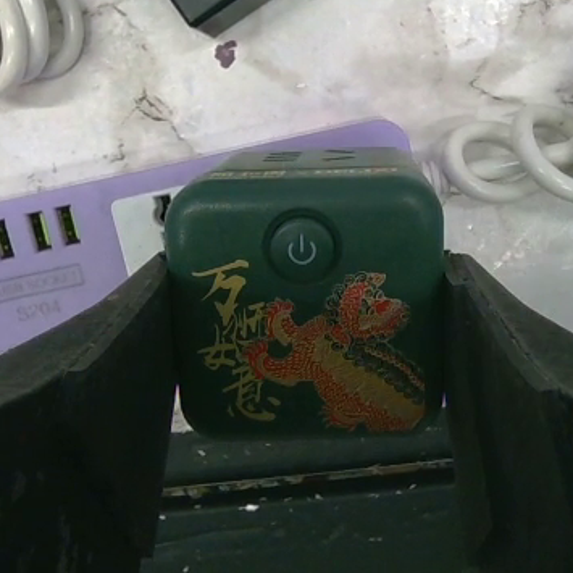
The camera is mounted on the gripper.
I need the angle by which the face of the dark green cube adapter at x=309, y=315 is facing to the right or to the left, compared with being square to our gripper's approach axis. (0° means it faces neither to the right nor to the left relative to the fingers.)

1 degree left.

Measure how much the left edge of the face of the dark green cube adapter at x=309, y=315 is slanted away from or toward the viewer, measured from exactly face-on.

5 degrees away.

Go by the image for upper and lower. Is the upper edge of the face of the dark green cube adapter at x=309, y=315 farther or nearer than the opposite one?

Nearer.

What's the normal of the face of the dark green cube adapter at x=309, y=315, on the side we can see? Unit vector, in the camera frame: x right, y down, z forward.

x=-0.11, y=0.26, z=-0.96

